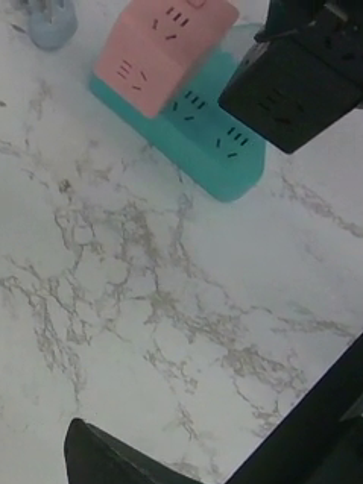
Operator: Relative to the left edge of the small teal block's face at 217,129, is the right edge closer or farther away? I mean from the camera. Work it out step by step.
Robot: Normal (right, down, forward): [0.39, -0.33, -0.86]
Result: Farther away
